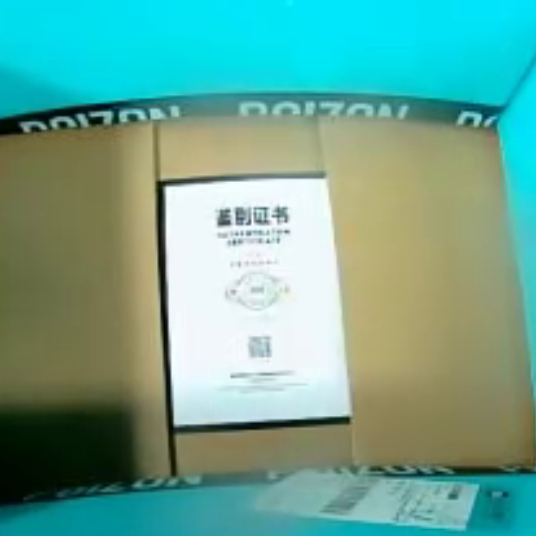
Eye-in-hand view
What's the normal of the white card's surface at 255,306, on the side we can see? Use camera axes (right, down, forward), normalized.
(0.03, -0.22, -0.97)
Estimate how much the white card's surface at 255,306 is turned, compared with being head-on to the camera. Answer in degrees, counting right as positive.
1
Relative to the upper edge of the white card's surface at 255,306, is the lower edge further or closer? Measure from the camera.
closer
